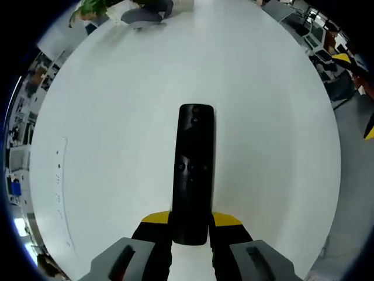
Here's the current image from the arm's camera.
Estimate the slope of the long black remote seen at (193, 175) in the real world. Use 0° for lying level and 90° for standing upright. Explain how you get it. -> Ends: upper (198, 104); lower (188, 245)
Axis, lower to upper (right, down, forward): (0.08, -0.96, 0.26)
Up: (-0.09, -0.22, -0.97)
Result: 2 deg.
